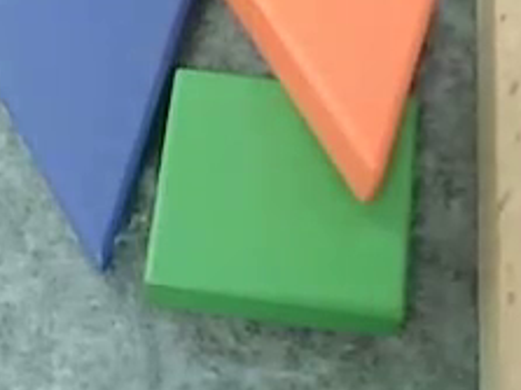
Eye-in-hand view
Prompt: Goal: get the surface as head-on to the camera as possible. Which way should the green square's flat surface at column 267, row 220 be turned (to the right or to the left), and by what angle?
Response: Turn it to the left by 9°.

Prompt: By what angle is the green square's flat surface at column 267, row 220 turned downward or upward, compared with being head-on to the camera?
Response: Upward by 23°.

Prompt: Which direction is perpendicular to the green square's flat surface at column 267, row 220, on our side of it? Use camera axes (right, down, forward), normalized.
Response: [0.13, -0.41, -0.90]

